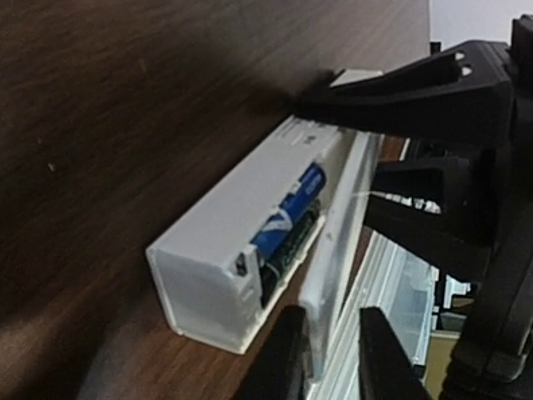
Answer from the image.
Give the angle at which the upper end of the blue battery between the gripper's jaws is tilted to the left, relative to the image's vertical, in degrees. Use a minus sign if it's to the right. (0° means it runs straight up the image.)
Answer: -37
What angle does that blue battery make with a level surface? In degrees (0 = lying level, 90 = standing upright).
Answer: 2°
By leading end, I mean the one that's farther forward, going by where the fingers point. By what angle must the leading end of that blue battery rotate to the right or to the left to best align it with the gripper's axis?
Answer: turn it 20° left
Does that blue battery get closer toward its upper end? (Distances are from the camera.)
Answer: no
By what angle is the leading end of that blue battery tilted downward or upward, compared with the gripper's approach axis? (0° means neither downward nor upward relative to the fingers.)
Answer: 4° down
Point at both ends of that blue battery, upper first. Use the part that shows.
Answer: (322, 168) and (256, 254)
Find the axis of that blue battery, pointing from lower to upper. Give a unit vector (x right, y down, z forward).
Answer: (0.45, -0.52, 0.72)
